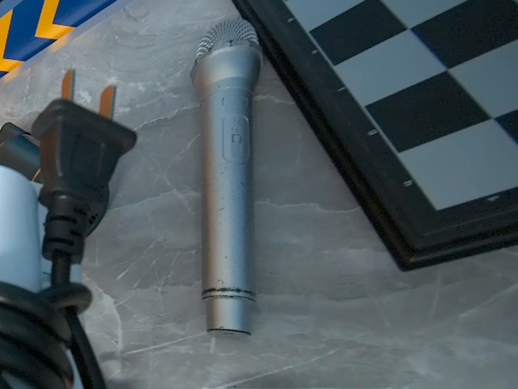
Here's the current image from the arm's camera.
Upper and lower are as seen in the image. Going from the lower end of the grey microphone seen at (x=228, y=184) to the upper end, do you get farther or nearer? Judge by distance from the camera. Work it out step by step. Ends: upper (x=224, y=21); lower (x=231, y=333)
Axis, lower to upper (right, down, forward): x=-0.08, y=-0.91, z=0.41
Result: Farther
